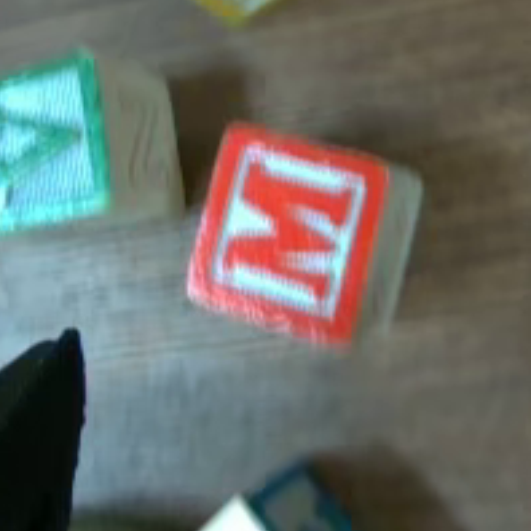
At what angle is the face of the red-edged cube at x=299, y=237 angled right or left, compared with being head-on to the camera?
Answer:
Left by 18 degrees
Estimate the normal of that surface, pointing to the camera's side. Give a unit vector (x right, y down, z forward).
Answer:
x=-0.35, y=0.03, z=-0.94
